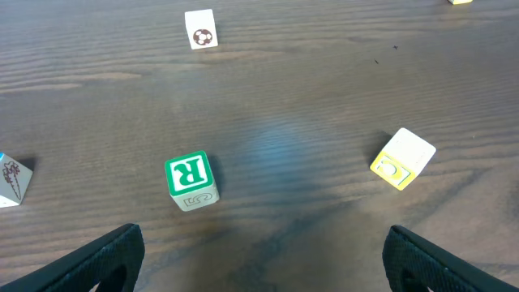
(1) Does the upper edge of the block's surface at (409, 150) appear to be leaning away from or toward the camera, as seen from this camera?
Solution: away
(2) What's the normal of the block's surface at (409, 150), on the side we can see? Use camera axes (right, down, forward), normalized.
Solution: x=-0.03, y=-0.53, z=-0.85
